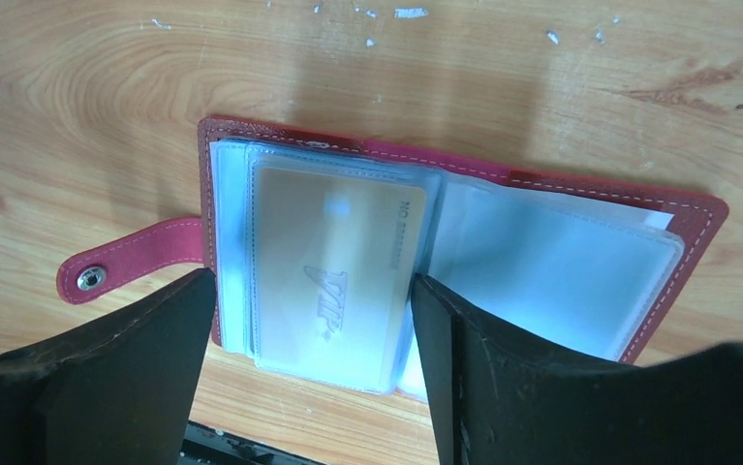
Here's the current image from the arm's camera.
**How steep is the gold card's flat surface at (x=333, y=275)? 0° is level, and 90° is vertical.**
1 degree

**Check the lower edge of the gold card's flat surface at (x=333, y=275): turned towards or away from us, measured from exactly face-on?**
away

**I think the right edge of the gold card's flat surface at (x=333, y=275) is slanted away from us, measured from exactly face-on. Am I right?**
no

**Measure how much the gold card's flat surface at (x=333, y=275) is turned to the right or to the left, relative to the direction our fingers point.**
13 degrees left

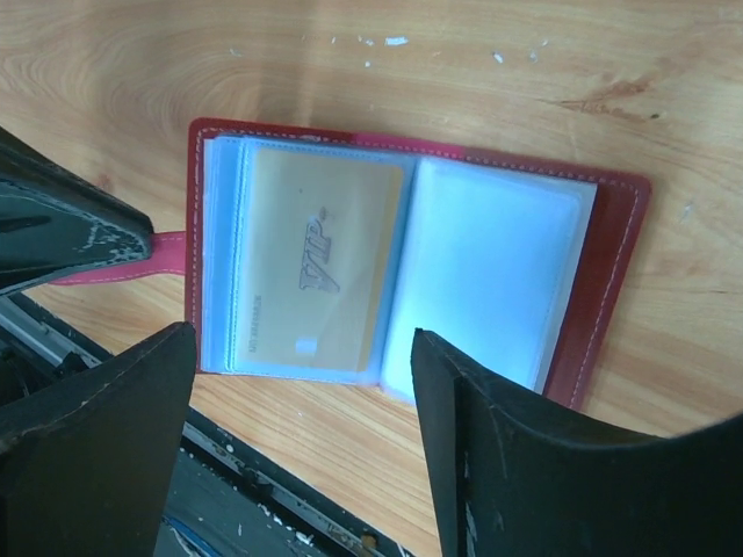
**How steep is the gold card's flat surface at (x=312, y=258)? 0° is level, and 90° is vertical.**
37 degrees

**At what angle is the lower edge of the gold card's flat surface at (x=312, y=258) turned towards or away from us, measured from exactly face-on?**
18 degrees away

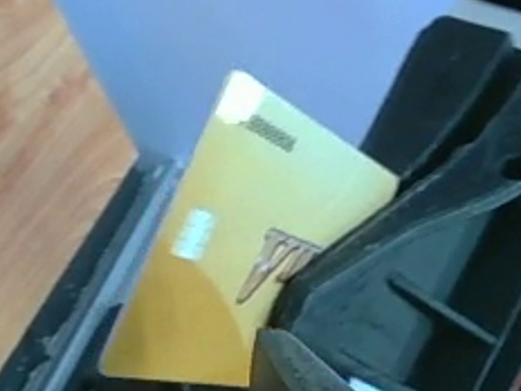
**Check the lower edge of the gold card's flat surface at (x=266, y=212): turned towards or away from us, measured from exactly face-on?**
away

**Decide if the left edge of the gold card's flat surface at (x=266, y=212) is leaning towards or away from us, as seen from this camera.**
towards

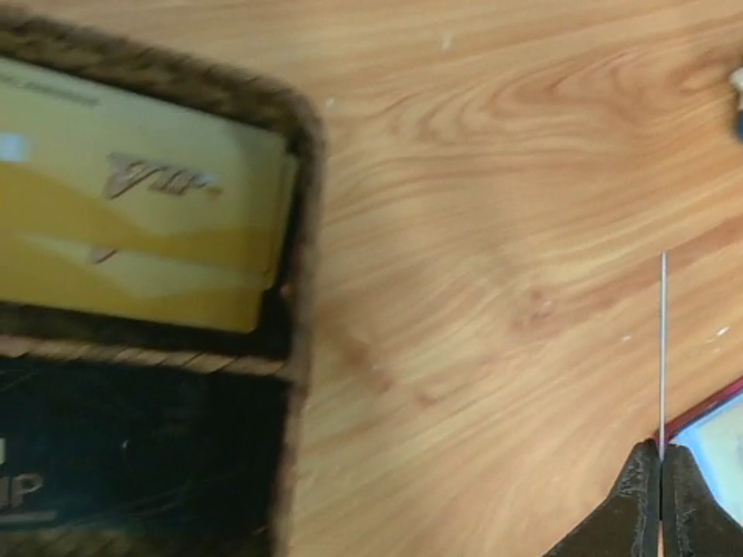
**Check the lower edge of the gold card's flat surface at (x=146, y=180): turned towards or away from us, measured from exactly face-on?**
towards

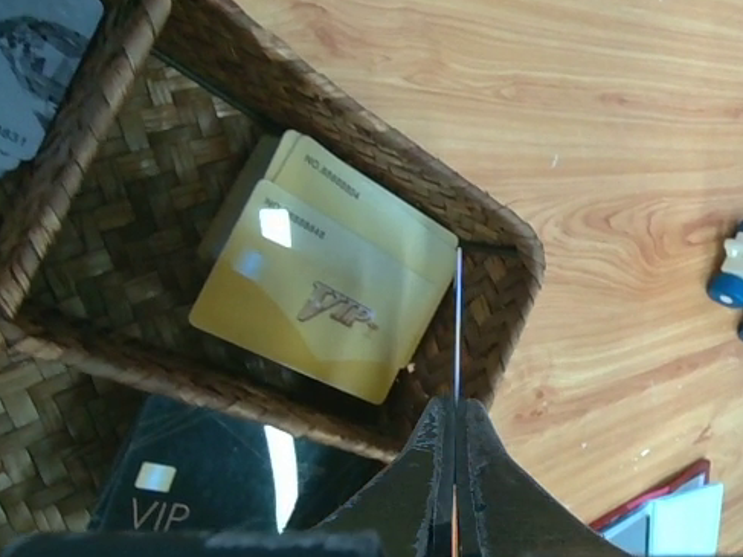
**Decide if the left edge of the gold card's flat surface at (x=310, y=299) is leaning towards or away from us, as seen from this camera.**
towards

